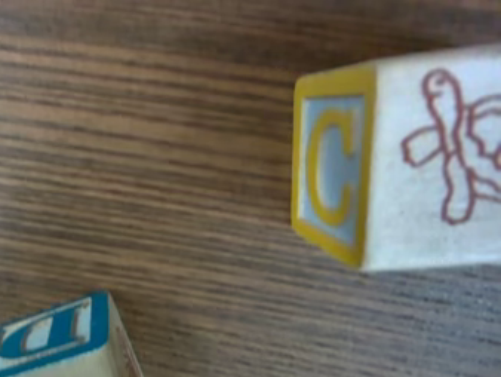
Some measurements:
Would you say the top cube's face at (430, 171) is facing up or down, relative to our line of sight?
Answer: Down
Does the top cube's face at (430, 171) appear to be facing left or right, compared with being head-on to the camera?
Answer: Right
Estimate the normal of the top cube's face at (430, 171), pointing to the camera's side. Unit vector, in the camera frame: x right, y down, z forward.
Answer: [0.28, 0.13, -0.95]
